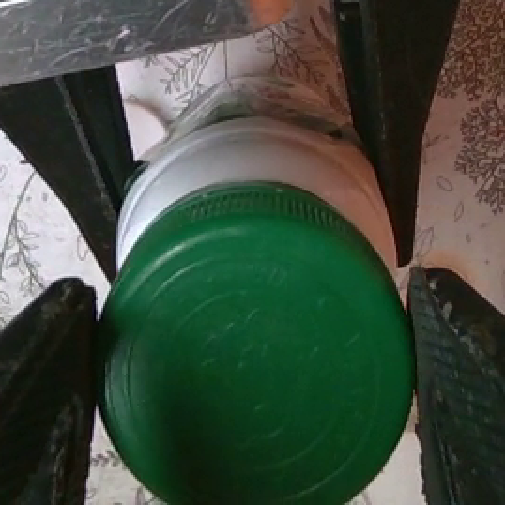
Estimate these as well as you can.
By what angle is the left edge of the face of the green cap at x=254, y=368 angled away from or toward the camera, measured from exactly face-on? 1 degree toward
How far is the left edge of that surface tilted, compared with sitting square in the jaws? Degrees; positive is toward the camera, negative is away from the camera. 0
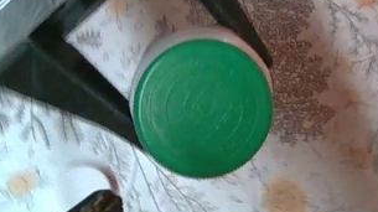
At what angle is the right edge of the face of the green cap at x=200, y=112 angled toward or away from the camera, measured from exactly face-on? 0 degrees
